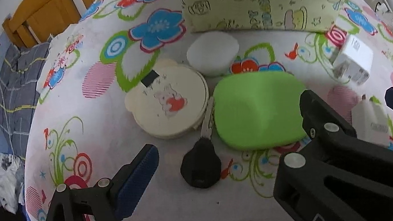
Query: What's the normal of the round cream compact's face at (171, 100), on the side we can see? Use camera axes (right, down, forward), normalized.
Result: (-0.16, -0.41, -0.90)
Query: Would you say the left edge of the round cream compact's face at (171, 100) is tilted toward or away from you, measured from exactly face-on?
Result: away
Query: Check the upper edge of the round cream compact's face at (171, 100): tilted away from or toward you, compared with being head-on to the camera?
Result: away
